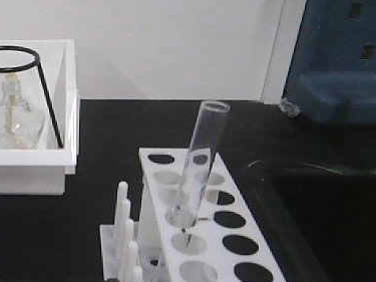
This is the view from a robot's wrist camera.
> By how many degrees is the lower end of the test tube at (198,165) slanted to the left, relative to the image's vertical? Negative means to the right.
16
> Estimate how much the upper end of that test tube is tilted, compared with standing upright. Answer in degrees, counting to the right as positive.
4
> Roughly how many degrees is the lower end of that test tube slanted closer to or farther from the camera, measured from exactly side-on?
farther from the camera by 32°
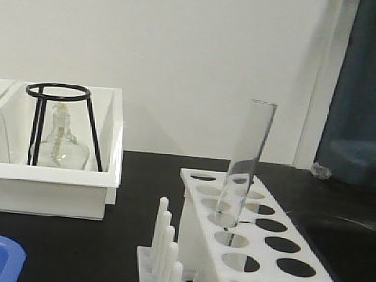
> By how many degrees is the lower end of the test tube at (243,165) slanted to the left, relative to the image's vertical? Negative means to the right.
19
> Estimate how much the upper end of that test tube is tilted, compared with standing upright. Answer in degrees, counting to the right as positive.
4
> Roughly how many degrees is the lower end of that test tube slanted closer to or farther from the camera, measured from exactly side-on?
farther from the camera by 21°
